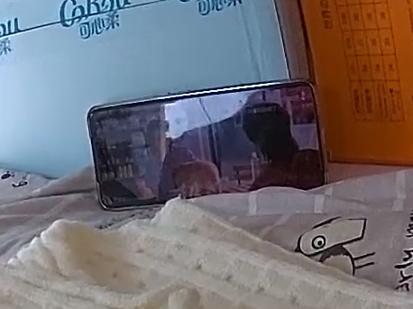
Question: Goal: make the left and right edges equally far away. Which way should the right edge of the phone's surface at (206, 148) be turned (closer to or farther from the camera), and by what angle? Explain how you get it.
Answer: Normal (right, down, forward): x=-0.21, y=0.03, z=-0.98
Result: turn it farther from the camera by 12°

